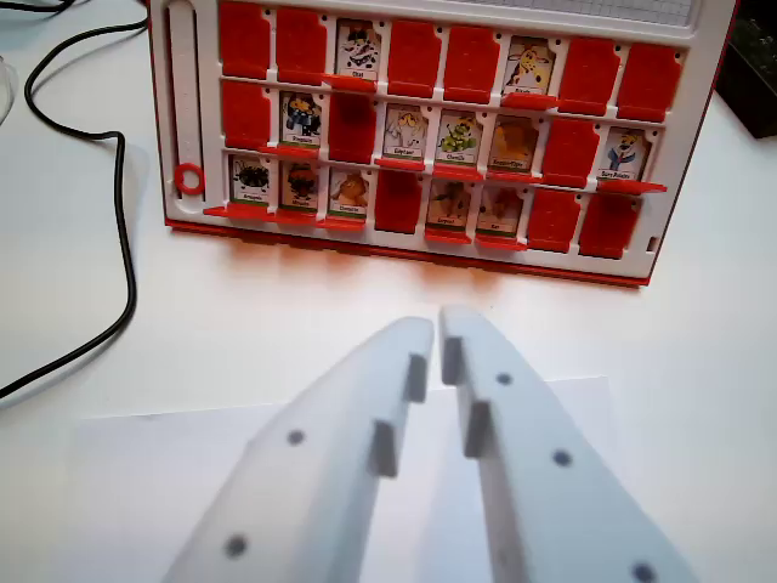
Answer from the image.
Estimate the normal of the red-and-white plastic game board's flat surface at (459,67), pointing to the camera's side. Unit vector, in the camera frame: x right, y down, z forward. x=-0.12, y=0.39, z=-0.91
